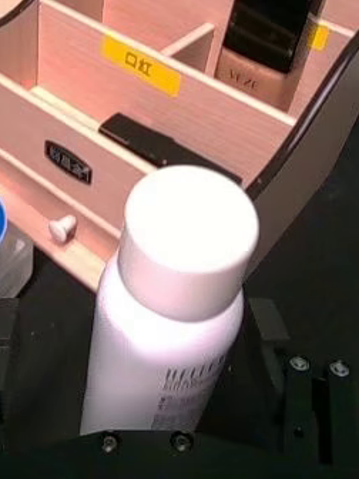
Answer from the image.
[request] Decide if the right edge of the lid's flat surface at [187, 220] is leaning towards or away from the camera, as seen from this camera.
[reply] away from the camera
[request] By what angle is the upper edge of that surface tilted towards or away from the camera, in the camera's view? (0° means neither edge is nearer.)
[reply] 37 degrees away from the camera
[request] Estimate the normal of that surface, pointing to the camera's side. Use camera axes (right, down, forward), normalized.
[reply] (0.16, -0.56, -0.81)
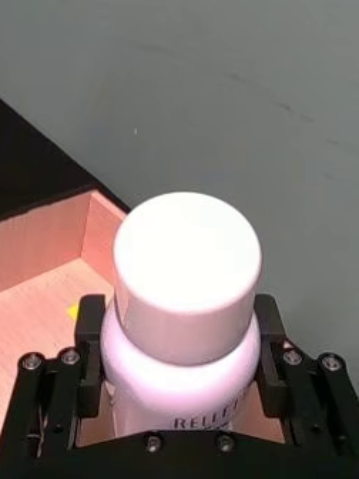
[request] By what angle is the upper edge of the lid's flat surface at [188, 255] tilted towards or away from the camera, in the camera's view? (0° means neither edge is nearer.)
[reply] 37 degrees away from the camera
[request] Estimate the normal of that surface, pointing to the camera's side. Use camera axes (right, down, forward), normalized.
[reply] (0.02, -0.63, -0.78)
